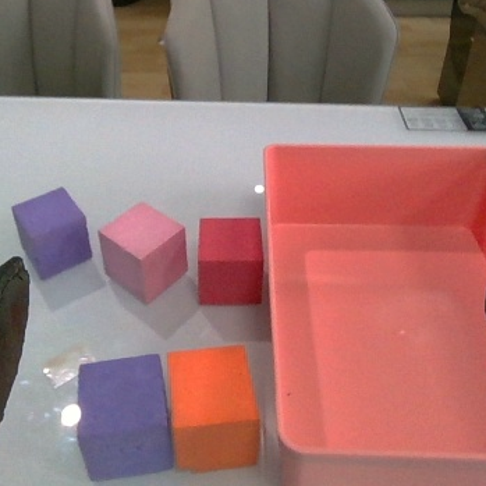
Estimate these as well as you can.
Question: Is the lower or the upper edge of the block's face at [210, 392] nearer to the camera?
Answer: Lower

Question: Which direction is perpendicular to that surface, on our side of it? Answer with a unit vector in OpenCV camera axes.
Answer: x=0.01, y=-0.72, z=-0.69

